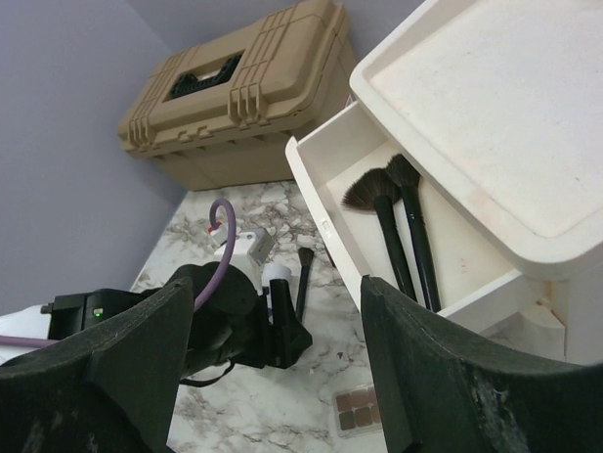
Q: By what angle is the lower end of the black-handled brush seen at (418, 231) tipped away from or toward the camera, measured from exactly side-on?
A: 33 degrees toward
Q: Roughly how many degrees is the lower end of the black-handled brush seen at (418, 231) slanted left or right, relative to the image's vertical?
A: 12 degrees right
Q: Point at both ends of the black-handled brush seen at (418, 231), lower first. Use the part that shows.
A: (434, 311) and (401, 153)
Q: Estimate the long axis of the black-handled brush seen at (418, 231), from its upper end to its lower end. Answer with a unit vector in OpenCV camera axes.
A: (0.02, 0.83, -0.56)
